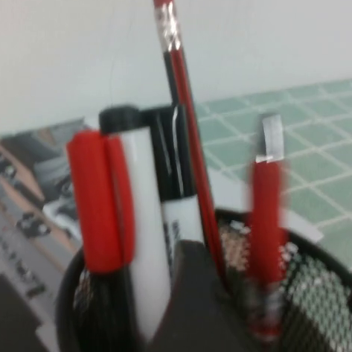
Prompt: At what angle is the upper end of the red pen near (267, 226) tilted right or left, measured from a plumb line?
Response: left by 16 deg

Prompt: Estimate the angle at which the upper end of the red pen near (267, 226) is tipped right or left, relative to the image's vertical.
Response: right by 2 deg

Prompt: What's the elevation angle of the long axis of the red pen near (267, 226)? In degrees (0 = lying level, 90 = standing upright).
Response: 61 deg

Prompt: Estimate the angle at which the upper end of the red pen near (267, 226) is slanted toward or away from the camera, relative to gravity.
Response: away by 26 deg

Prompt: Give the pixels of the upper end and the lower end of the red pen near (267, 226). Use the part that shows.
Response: (271, 114) and (264, 343)

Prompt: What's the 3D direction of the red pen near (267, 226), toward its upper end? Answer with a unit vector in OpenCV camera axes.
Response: [0.02, -1.00, -0.04]

